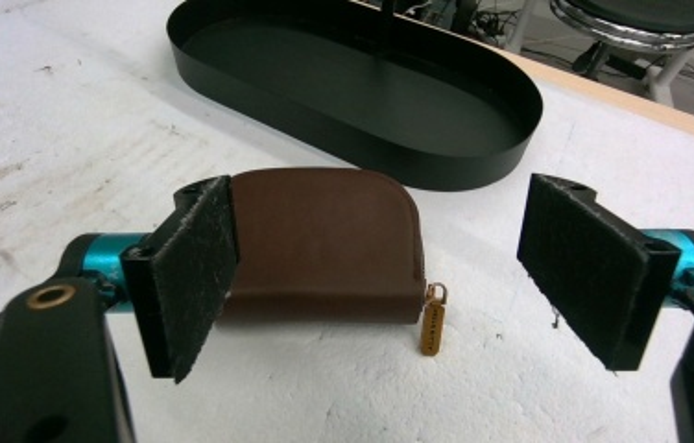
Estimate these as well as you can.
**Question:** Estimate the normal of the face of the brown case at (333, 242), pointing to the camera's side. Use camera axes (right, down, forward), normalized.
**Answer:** [0.04, -0.67, -0.74]

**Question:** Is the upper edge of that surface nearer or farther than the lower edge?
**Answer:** Farther

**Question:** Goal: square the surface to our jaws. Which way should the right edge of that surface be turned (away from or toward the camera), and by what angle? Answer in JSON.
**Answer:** {"turn": "toward", "degrees": 2}

